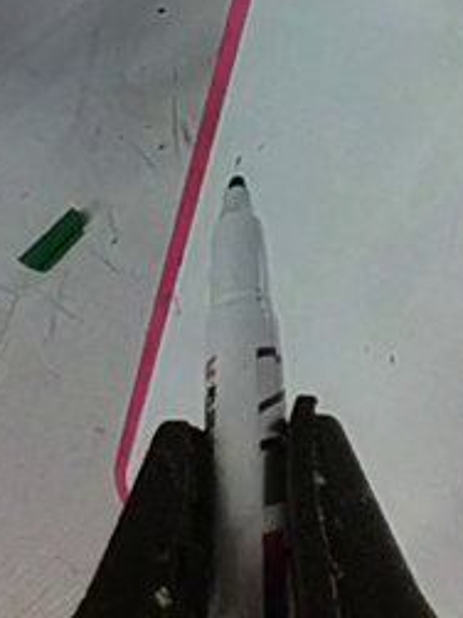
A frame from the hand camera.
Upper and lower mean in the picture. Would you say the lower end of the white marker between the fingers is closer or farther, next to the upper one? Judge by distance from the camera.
Closer.
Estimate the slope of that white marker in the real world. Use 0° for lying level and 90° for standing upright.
23 deg.
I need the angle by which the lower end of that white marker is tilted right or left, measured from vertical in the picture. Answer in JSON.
{"direction": "right", "degrees": 2}
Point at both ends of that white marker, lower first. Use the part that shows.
<253, 617> and <237, 176>
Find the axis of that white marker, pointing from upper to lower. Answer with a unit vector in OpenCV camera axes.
(0.01, 0.67, -0.74)
